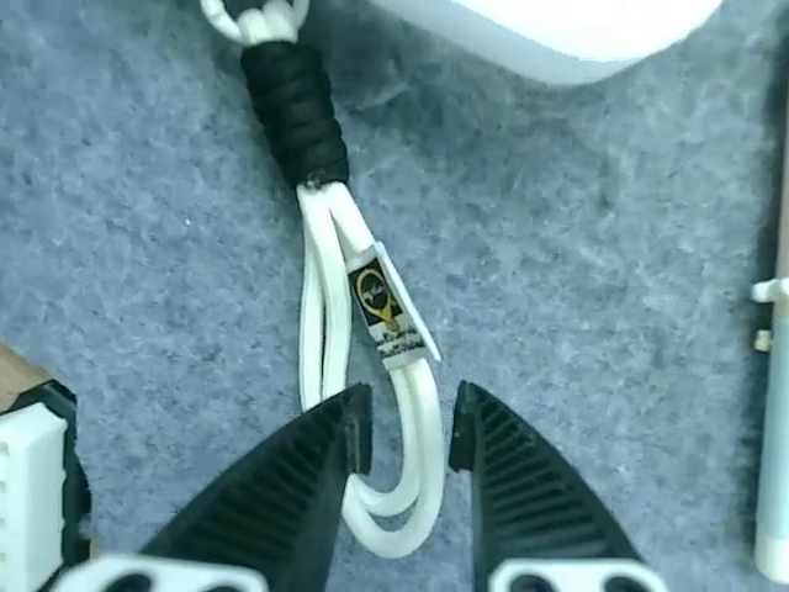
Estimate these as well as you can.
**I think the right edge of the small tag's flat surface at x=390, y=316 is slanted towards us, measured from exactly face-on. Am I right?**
Yes

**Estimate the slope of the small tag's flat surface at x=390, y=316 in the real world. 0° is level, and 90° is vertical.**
22°

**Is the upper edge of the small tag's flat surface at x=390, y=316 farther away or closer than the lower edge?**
Closer

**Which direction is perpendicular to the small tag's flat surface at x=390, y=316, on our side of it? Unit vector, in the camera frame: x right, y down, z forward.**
(-0.44, 0.32, -0.84)

